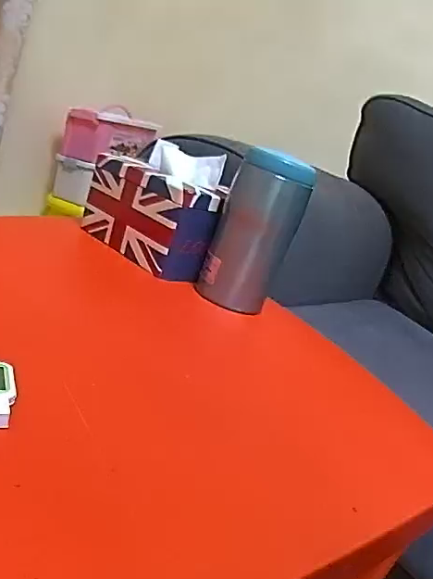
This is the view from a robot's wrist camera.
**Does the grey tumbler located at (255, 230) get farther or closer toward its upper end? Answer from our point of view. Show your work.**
Ends: upper (285, 154); lower (224, 306)
Axis, lower to upper (right, down, forward): x=0.34, y=-0.90, z=-0.27
Result: closer

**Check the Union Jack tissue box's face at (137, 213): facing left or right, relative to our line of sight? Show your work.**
Normal (right, down, forward): x=-0.72, y=-0.04, z=-0.69
Result: left

